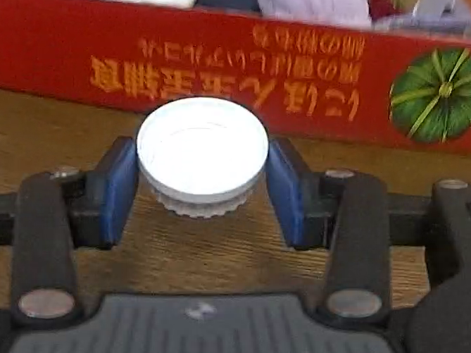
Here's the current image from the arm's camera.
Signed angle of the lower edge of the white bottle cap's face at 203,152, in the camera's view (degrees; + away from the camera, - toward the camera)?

-41

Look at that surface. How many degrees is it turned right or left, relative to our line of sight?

2 degrees right

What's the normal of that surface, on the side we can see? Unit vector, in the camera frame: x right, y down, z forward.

[0.06, -0.62, -0.78]

